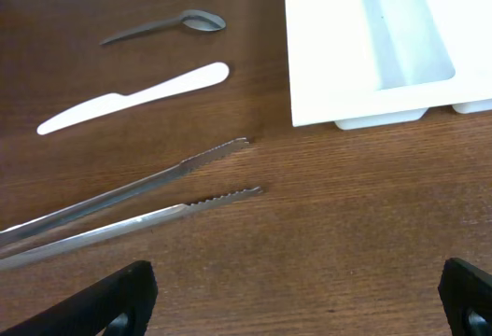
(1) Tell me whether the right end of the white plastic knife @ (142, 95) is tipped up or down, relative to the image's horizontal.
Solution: up
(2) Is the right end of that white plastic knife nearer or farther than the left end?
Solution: nearer
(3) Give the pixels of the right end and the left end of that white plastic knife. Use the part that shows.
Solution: (229, 70) and (33, 126)
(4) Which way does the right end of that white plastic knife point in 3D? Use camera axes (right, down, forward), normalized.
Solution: (0.94, -0.25, -0.22)
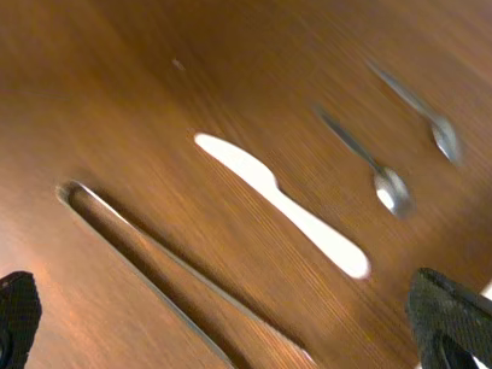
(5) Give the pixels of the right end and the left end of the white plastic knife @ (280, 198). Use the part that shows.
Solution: (367, 275) and (201, 128)
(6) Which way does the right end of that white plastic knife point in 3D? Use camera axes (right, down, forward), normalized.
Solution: (0.72, 0.66, -0.21)
